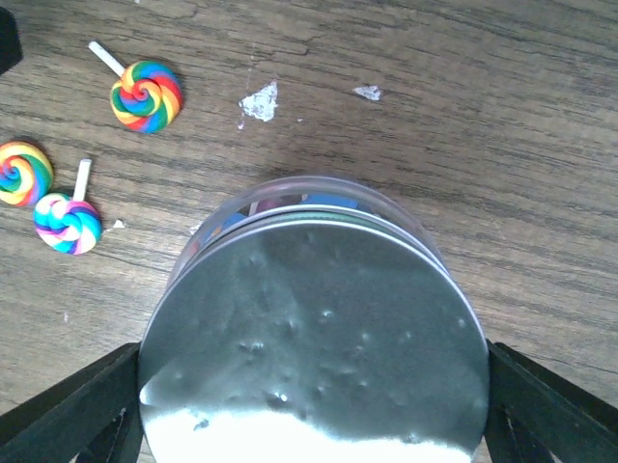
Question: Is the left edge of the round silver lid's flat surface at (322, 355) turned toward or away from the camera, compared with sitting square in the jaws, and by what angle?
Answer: 0 degrees

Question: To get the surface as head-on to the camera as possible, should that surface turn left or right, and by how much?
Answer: Turn it 2 degrees left

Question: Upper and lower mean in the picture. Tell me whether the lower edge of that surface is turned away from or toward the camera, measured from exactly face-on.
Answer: Away from the camera

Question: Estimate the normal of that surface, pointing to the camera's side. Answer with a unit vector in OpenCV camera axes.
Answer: (0.00, 0.10, -1.00)

